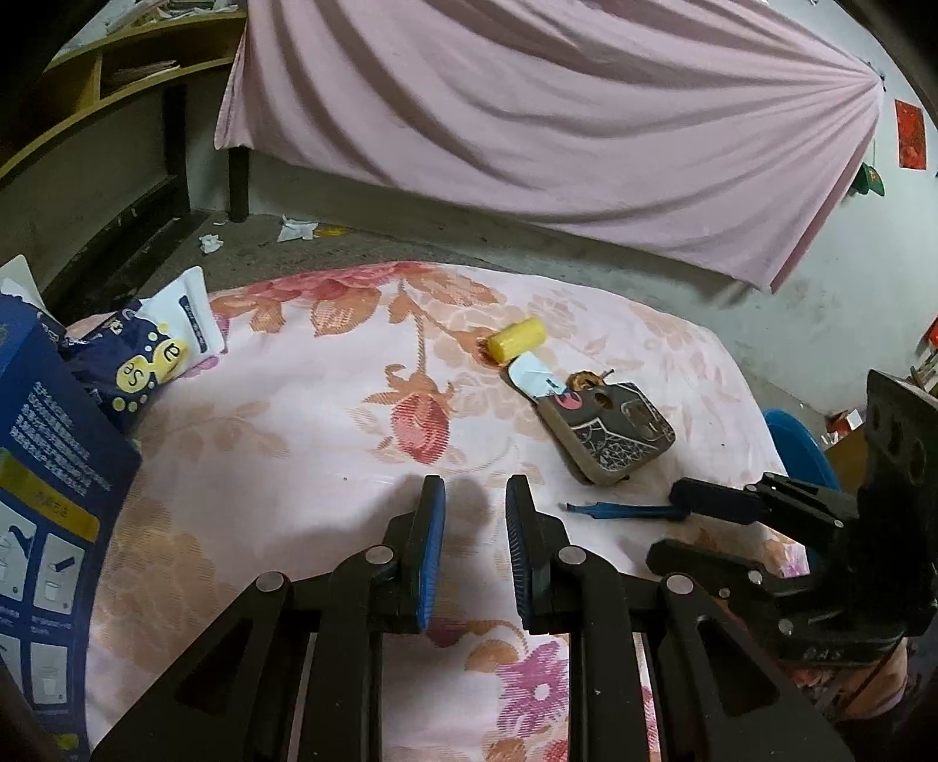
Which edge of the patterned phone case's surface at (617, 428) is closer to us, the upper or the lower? the lower edge
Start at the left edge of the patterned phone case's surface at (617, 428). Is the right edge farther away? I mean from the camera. yes
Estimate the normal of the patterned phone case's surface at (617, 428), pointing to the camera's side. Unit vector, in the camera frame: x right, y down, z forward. (0.25, -0.67, -0.70)
